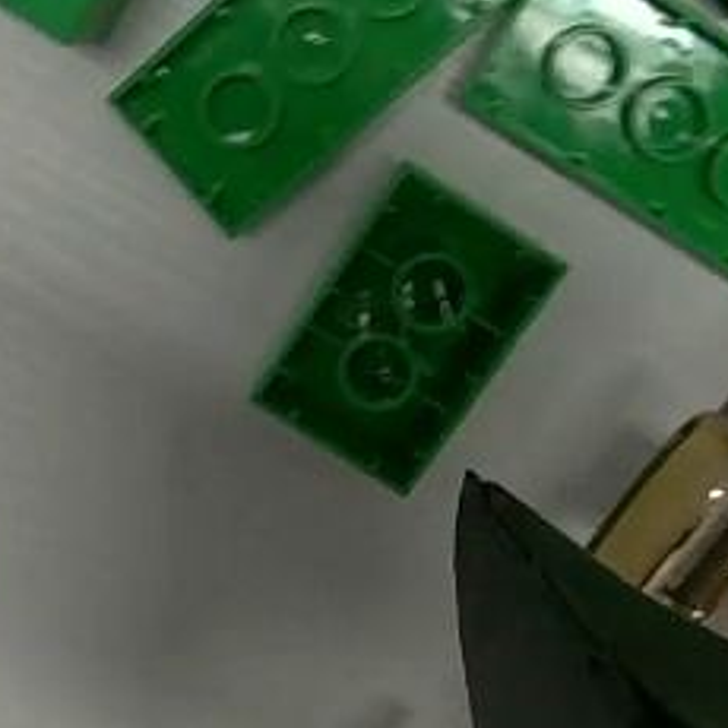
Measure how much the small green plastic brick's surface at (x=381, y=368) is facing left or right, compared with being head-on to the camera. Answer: right by 1°
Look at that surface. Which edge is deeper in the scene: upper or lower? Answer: the lower edge
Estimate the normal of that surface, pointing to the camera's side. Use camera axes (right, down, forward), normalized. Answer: x=0.00, y=0.20, z=-0.98
